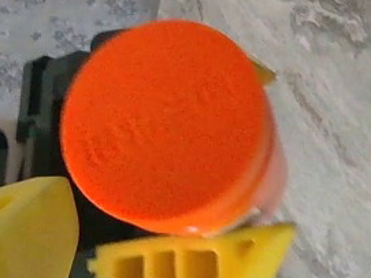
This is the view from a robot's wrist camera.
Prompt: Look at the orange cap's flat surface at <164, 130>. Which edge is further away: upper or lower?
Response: Upper

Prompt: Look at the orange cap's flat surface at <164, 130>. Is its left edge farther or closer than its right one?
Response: Farther

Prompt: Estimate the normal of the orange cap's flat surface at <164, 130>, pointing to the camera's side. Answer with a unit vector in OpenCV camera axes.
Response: [-0.21, -0.18, -0.96]

